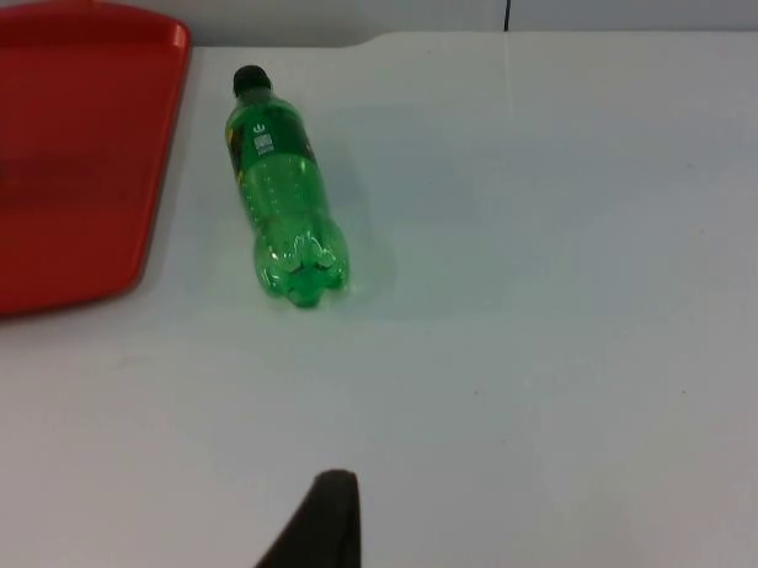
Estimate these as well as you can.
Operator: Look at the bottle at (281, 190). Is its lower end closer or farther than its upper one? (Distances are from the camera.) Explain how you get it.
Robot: Ends: lower (312, 306); upper (248, 65)
Axis, upper to lower (right, down, forward): [0.26, 0.80, -0.54]
Result: closer
